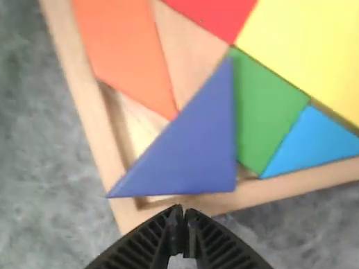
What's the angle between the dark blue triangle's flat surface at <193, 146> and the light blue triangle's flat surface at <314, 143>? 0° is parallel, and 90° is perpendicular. 3°
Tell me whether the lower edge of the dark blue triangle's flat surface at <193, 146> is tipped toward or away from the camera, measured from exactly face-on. away from the camera
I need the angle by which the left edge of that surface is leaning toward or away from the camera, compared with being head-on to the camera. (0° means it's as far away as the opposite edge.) toward the camera by 5°
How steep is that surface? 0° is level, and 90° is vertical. 3°
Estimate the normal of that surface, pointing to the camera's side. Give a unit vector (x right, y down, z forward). (0.05, 0.13, -0.99)
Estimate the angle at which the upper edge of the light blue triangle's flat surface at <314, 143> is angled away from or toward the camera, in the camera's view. toward the camera by 10°
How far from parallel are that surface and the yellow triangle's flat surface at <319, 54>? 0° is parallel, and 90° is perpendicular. 1°
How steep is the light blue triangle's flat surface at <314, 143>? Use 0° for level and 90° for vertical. 2°
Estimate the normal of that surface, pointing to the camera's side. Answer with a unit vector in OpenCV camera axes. (-0.01, 0.12, -0.99)
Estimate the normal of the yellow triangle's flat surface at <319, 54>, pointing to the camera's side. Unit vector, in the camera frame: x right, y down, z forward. (-0.01, 0.13, -0.99)
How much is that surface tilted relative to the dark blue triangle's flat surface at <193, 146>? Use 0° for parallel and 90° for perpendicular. 3°
